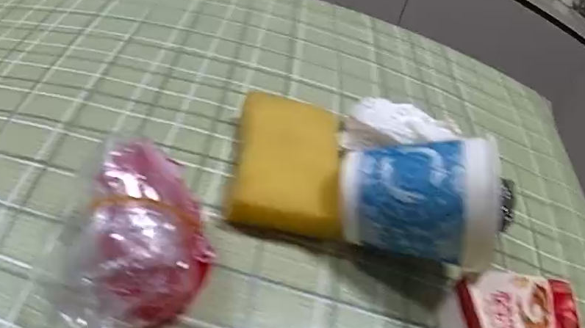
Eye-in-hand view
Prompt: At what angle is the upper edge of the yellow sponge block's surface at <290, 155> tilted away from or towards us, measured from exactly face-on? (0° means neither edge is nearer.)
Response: 46 degrees away

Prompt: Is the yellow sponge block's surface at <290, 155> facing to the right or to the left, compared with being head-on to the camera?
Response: Right

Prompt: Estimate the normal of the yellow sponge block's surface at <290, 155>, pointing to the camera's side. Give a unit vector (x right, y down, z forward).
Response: (0.28, -0.67, -0.68)

